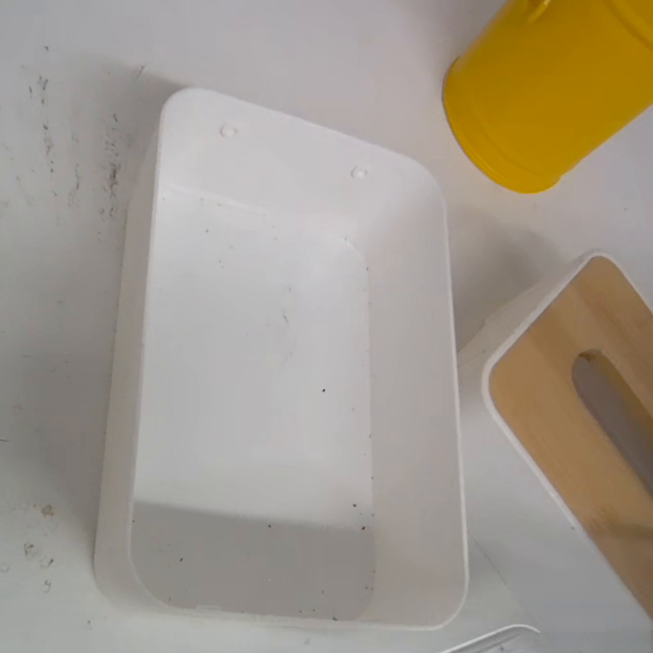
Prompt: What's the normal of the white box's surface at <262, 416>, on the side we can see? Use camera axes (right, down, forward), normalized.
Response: (0.48, -0.39, -0.79)

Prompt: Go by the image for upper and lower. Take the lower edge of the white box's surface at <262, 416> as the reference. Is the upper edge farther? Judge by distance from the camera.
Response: yes

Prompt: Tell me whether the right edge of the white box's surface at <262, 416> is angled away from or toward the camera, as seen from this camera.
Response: away

